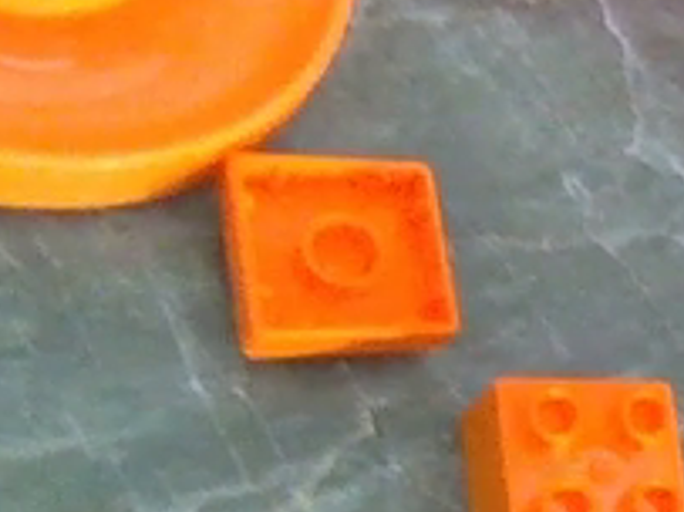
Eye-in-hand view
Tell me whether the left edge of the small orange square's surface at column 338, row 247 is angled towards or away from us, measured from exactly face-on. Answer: towards
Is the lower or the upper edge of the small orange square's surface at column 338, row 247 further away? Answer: upper
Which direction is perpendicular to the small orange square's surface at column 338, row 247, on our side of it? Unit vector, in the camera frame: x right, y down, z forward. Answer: (0.20, -0.42, -0.89)
